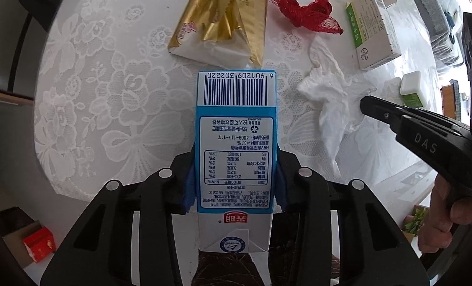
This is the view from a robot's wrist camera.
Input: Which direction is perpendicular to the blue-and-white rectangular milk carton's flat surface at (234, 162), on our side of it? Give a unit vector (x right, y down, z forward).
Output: (-0.01, 0.11, -0.99)
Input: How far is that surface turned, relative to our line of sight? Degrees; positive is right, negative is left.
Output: -1
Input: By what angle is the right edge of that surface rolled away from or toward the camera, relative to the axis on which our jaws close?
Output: 2° toward
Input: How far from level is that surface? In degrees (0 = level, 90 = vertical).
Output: 8°
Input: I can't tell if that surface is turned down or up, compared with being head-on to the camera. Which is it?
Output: down
